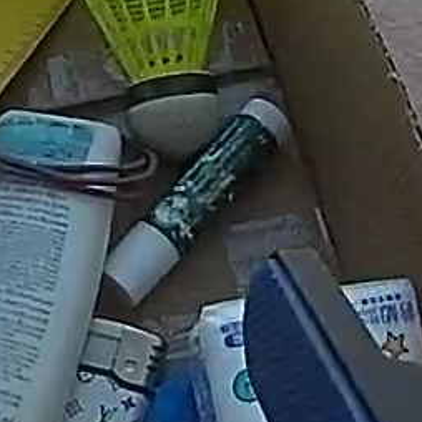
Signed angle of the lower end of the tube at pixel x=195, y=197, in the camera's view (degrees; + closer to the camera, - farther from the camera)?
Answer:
22
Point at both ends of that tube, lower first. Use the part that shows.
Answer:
x=113, y=289 and x=275, y=104
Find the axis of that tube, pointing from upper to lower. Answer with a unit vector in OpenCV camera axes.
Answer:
[-0.60, 0.70, -0.38]
